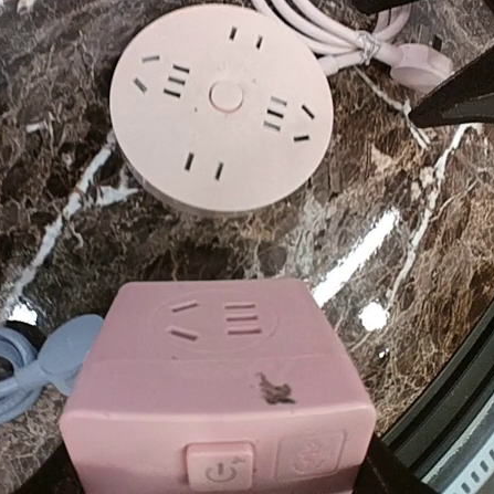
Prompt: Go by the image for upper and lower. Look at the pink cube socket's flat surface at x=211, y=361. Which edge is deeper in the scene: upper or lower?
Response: upper

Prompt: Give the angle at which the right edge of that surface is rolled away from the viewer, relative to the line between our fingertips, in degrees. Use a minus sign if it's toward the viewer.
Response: 1

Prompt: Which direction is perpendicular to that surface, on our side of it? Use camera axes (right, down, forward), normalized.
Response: [0.02, -0.94, -0.34]

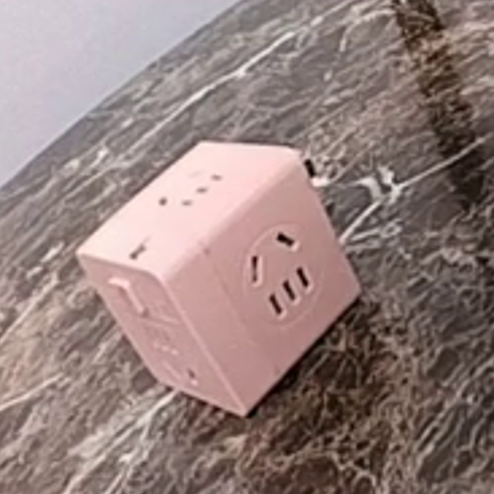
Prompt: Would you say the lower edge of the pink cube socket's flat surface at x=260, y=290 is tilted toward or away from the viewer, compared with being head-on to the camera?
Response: away

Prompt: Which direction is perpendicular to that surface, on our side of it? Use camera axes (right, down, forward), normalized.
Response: [0.57, 0.12, -0.81]

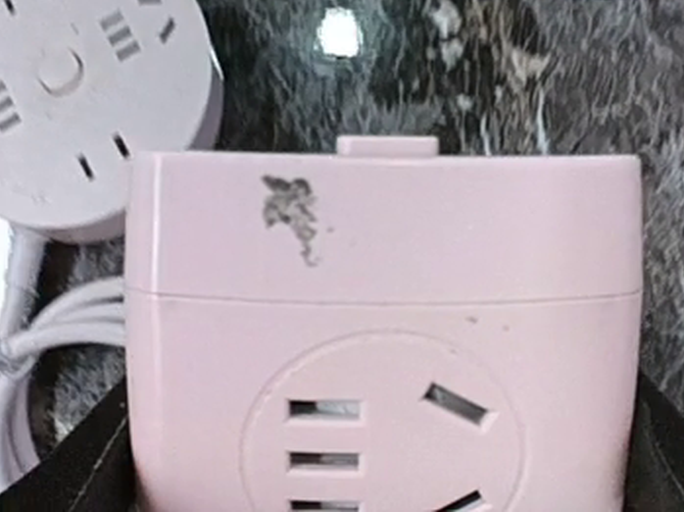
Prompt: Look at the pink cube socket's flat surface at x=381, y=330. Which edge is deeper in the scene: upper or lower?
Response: lower

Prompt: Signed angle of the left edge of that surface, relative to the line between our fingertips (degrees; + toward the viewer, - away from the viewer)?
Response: 5

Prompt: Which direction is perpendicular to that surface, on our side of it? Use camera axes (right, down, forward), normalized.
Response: [0.03, 0.12, -0.99]

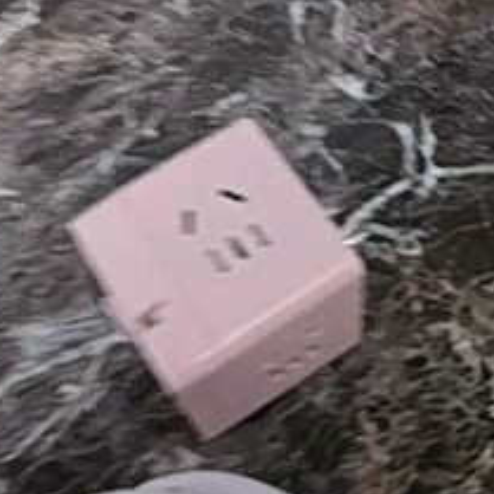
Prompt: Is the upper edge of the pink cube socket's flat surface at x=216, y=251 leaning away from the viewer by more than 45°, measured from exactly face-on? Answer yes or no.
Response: no

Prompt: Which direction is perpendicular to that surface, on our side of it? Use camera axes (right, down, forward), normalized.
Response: [-0.11, -0.44, -0.89]

